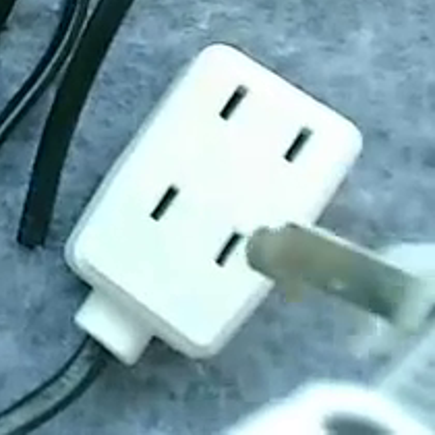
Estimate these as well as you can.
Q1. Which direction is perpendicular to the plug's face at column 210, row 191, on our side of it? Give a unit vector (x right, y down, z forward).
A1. x=0.22, y=-0.04, z=-0.98

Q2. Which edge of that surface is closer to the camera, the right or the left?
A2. Left.

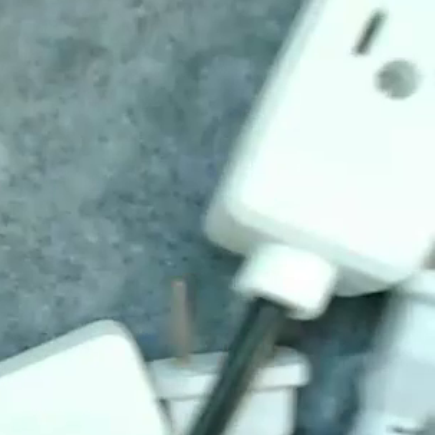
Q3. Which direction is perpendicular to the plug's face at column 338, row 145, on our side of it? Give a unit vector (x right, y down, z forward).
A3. x=0.11, y=-0.08, z=-0.99

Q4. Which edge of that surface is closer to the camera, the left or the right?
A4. Left.

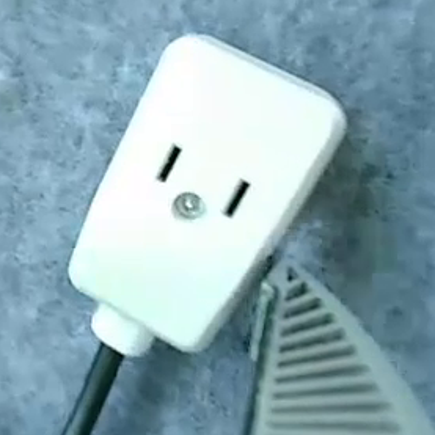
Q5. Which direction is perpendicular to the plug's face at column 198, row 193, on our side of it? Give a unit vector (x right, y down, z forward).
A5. x=-0.11, y=0.22, z=-0.97

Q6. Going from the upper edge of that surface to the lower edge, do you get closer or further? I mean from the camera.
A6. Further.

